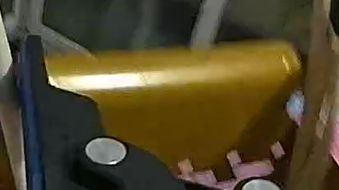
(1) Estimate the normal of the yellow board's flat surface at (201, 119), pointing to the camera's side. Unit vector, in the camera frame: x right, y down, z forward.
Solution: [0.40, 0.64, -0.65]
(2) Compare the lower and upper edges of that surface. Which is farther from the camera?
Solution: Lower.
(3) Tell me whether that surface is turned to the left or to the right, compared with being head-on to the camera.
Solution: Right.
